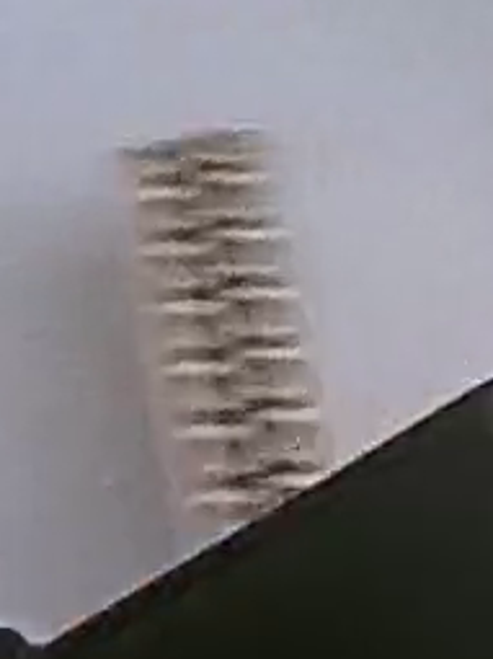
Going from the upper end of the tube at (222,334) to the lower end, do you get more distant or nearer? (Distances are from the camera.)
nearer
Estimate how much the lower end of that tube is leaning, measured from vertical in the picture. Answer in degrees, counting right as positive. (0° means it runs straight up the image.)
9
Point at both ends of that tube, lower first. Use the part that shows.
(253,535) and (192,133)
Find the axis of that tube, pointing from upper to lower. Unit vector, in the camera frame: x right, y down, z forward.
[0.14, 0.89, -0.42]
